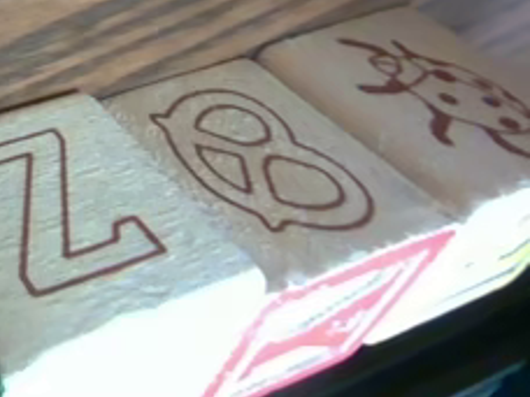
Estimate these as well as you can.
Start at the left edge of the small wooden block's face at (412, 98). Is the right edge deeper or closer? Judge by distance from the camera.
deeper

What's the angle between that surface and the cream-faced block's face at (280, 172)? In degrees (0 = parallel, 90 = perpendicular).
2 degrees

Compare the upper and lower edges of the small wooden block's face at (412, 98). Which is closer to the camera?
lower

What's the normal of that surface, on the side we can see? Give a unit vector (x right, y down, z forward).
x=0.34, y=-0.64, z=-0.69

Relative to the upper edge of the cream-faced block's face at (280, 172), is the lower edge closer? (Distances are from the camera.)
yes

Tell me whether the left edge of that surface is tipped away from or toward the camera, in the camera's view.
toward

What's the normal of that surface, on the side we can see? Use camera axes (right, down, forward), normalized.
x=0.37, y=-0.65, z=-0.67

